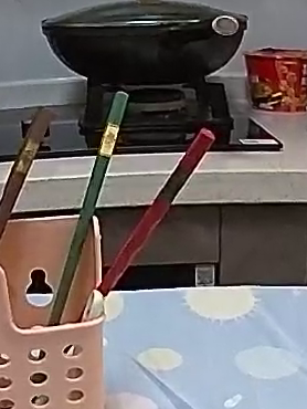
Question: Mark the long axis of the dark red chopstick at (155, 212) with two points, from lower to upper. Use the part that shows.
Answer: (99, 294) and (211, 130)

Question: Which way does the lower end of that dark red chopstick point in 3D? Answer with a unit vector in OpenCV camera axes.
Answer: (-0.51, 0.76, 0.40)

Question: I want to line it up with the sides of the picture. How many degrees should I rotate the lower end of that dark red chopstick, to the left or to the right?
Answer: turn it right by 34°

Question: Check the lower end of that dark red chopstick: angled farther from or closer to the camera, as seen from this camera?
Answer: farther

